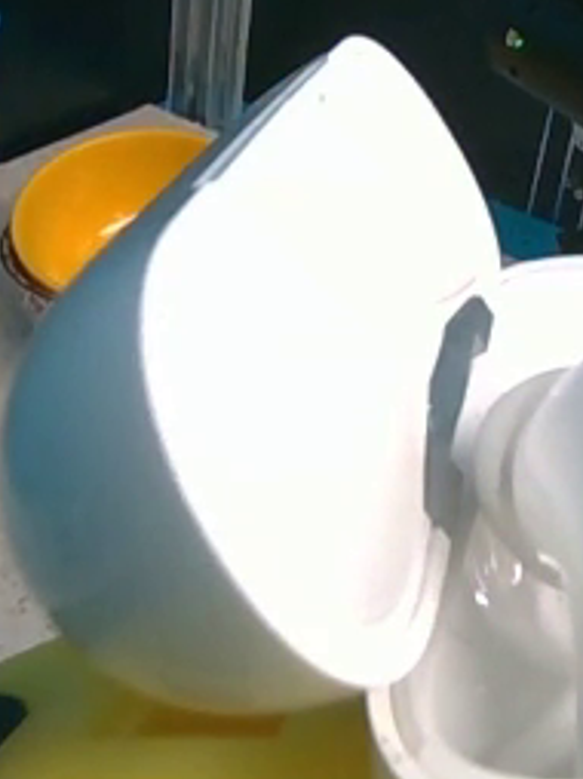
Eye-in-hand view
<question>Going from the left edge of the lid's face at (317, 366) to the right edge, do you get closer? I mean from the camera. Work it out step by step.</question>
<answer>Normal (right, down, forward): x=0.75, y=-0.37, z=-0.55
Result: No</answer>
